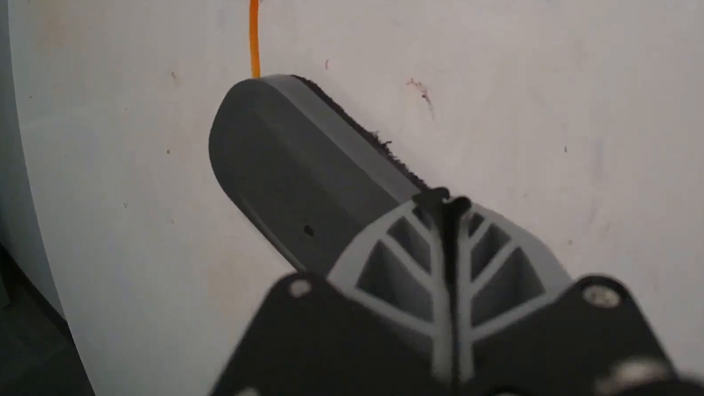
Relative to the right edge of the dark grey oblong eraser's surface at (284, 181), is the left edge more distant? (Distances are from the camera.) Yes.
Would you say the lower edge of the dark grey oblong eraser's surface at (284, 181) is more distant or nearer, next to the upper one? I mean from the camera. More distant.
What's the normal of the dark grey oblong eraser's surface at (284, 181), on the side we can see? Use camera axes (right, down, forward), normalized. (-0.56, 0.36, -0.75)
